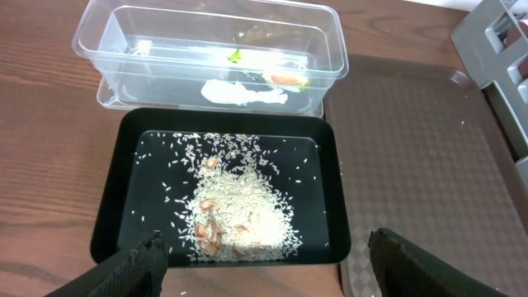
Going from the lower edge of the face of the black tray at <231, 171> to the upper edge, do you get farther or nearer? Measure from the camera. farther
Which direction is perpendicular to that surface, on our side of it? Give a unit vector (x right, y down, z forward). [0.14, -0.46, -0.88]
